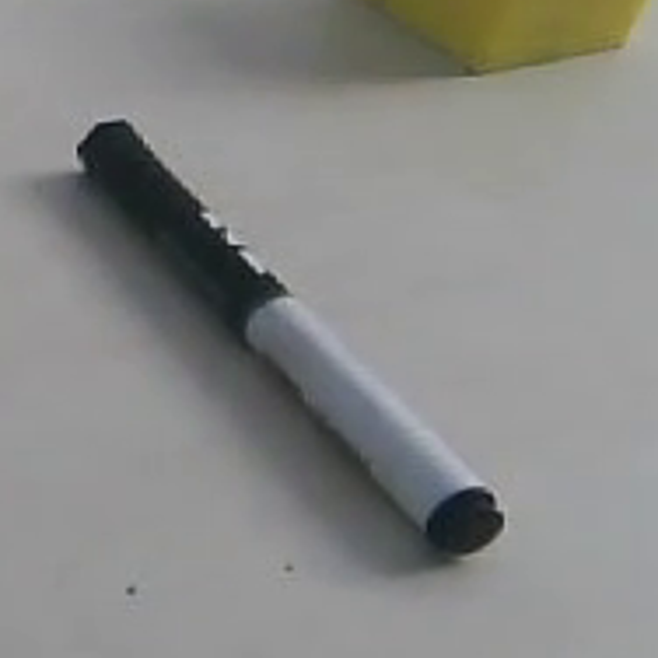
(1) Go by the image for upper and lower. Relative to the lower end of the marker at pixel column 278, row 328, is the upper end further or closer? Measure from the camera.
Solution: Further.
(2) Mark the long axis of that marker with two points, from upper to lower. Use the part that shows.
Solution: column 90, row 132 and column 487, row 544
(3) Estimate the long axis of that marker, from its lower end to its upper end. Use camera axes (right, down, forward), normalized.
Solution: x=-0.53, y=-0.58, z=0.62
